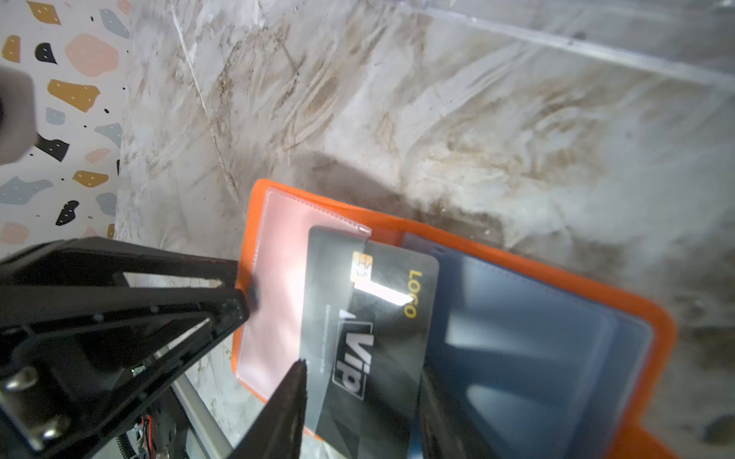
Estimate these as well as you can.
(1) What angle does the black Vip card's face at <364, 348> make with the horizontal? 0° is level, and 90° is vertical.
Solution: 8 deg
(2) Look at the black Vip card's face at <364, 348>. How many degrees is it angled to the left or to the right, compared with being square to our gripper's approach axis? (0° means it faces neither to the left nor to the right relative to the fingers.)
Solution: 32 deg left
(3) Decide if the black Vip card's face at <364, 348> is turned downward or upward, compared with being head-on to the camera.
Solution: Down
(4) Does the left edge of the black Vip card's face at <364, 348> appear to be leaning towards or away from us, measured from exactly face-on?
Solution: Away
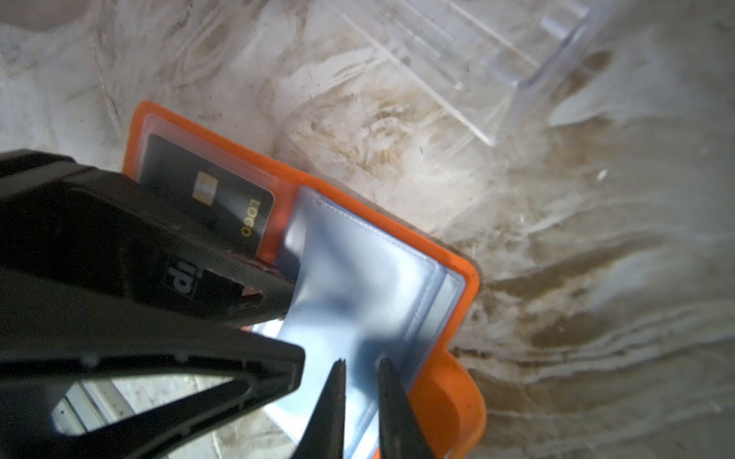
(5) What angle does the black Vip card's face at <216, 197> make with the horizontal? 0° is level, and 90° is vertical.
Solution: 13 deg
